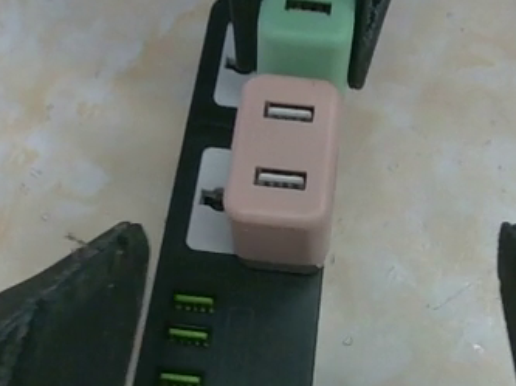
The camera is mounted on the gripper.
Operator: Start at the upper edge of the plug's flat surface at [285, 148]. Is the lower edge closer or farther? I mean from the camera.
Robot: Closer
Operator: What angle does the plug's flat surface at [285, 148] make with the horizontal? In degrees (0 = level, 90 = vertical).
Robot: 3°
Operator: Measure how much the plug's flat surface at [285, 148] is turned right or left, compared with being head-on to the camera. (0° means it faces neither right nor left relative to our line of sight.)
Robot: Left by 1°
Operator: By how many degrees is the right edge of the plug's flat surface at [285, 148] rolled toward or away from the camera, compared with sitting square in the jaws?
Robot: Away by 1°
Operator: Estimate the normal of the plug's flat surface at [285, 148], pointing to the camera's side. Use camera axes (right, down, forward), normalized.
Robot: [-0.06, -0.37, -0.93]
